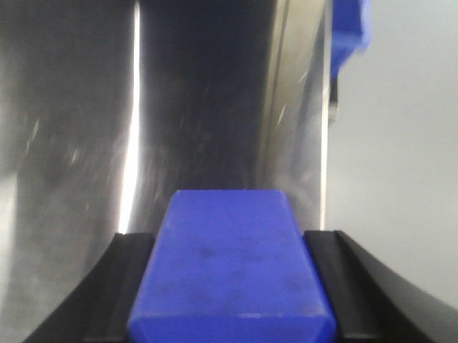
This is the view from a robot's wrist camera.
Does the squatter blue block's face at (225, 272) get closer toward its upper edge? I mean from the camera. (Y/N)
N
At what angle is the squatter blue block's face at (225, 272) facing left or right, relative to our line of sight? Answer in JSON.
{"direction": "left", "degrees": 2}
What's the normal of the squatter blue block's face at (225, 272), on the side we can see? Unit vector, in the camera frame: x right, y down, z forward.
[-0.02, -0.94, -0.35]
